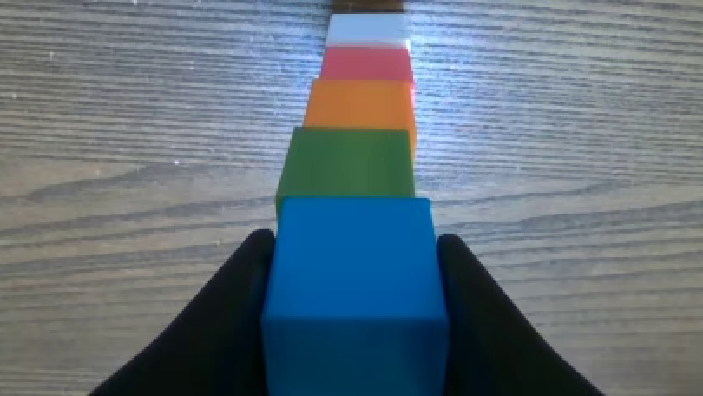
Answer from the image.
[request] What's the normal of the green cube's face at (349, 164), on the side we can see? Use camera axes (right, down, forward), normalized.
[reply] [-0.02, -0.70, -0.72]
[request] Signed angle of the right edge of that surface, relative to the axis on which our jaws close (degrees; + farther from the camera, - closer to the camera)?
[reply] -2
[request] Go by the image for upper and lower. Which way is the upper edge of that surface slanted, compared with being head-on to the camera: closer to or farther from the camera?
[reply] farther
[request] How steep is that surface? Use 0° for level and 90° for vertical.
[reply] 80°
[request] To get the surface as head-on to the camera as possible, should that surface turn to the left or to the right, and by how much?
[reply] turn it right by 2°
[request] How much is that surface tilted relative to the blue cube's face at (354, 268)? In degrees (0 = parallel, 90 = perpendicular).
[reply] 4°
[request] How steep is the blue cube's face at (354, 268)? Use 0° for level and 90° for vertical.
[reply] 83°
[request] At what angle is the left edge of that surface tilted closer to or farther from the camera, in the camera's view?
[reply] closer by 2°
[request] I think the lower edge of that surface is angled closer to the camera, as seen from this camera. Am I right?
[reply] yep
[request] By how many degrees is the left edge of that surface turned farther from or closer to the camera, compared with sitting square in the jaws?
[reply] 0°
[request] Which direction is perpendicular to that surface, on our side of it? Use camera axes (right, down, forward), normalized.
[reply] [0.02, -0.74, -0.67]
